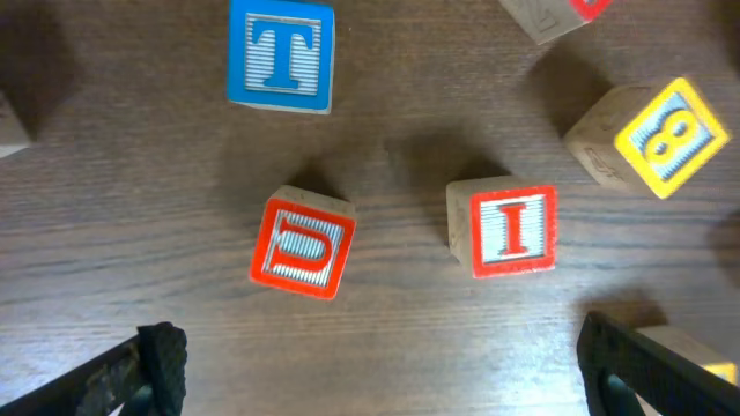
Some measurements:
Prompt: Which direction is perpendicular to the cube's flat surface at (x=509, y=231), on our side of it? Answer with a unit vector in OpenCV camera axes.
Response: x=0.05, y=0.19, z=-0.98

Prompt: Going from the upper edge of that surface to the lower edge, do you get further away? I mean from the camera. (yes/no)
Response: yes

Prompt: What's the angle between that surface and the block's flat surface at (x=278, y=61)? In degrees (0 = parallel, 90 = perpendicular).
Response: 1 deg

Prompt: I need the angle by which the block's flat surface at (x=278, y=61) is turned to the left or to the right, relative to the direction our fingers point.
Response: 4 deg right

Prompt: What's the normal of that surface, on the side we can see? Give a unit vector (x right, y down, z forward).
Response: x=0.06, y=0.19, z=-0.98

